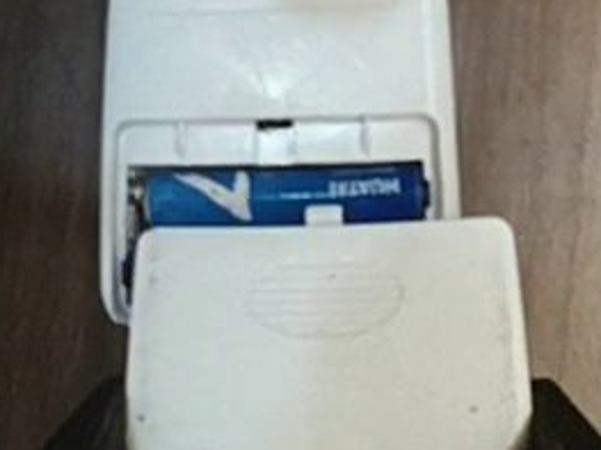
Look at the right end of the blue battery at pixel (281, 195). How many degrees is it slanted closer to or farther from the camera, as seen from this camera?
7° closer to the camera

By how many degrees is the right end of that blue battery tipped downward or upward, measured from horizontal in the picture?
2° upward

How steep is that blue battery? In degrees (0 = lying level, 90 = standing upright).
1°

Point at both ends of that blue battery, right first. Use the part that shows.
(428, 189) and (133, 197)

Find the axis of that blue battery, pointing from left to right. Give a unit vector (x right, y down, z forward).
x=1.00, y=-0.03, z=-0.09

